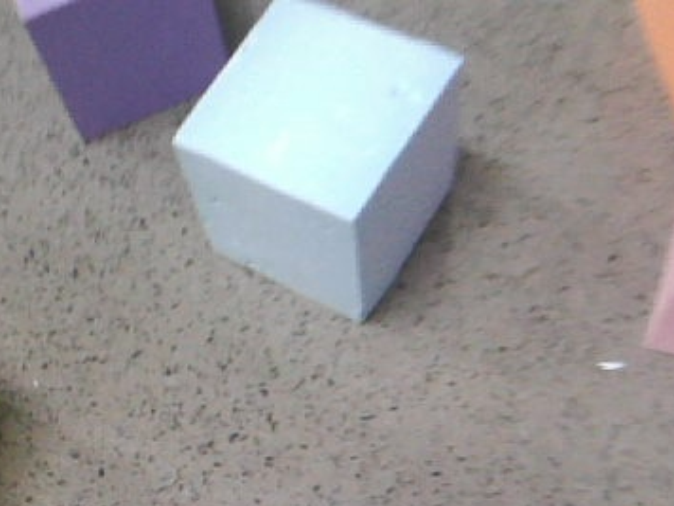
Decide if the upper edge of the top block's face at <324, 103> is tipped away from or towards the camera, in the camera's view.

away

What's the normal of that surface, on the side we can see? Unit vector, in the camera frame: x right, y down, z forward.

[-0.09, -0.50, -0.86]

